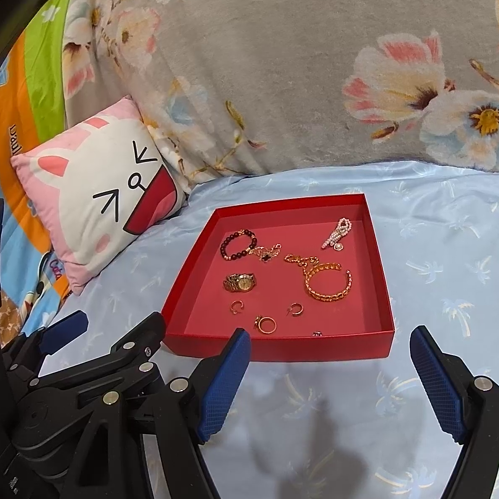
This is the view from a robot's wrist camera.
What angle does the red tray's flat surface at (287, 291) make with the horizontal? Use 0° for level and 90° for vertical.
1°
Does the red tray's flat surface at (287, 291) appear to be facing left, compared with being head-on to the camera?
yes
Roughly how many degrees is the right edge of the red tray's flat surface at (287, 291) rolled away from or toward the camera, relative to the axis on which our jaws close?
toward the camera by 4°
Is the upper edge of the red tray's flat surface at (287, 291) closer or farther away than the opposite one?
farther away
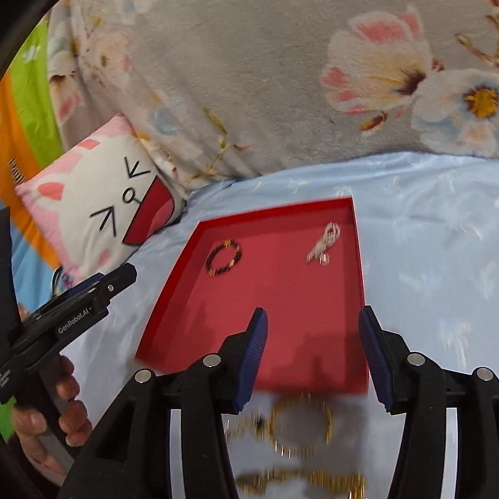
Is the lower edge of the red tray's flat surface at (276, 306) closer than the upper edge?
yes
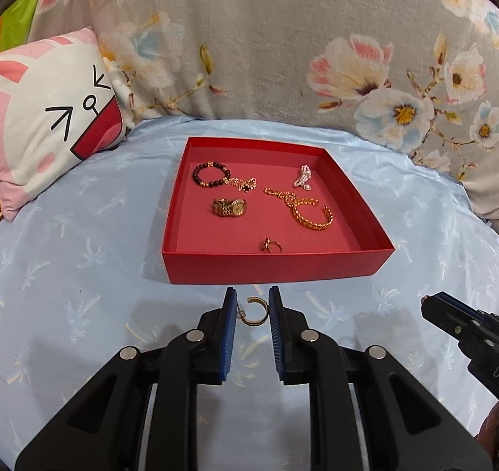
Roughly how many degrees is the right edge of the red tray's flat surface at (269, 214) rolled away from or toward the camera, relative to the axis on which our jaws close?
away from the camera by 7°
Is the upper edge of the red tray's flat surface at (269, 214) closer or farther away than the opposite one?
farther away
